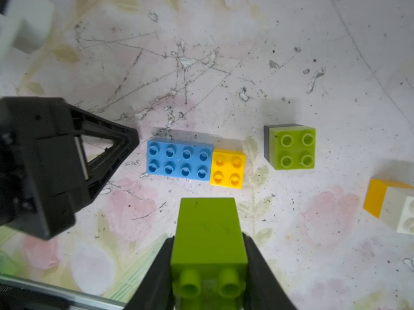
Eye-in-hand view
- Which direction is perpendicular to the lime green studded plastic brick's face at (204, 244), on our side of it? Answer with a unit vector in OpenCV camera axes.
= (0.01, -0.88, -0.48)
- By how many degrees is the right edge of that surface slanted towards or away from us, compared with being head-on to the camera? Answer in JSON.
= {"direction": "away", "degrees": 1}
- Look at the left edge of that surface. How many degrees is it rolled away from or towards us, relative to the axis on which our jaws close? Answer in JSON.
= {"direction": "none", "degrees": 0}
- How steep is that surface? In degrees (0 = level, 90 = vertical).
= 75 deg
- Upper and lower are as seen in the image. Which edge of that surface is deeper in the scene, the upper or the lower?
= the upper edge
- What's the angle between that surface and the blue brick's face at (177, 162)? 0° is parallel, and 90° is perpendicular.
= 76 deg
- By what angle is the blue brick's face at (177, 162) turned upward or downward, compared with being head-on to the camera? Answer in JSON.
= {"direction": "down", "degrees": 17}
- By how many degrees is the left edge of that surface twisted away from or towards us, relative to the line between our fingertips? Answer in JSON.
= {"direction": "away", "degrees": 4}
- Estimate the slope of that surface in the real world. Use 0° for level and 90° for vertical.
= 2 deg
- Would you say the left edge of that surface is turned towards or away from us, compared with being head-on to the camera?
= away
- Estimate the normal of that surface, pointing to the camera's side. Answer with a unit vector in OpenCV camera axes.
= (-0.08, 0.25, -0.96)
